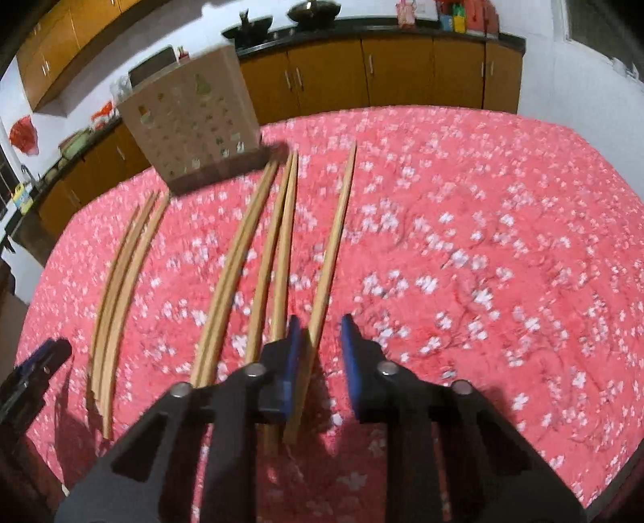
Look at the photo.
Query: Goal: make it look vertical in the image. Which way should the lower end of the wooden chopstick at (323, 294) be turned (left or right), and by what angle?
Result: turn it 12° right
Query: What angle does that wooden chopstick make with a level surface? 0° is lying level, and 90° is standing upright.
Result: 0°
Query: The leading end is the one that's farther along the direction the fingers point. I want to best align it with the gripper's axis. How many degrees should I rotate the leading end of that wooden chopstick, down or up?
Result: turn it 40° down
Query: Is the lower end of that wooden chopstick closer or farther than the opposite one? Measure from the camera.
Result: closer
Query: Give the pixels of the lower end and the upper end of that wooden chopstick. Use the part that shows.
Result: (289, 444) and (355, 143)
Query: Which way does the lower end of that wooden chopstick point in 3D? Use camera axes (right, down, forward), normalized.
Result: (-0.19, 0.80, -0.57)
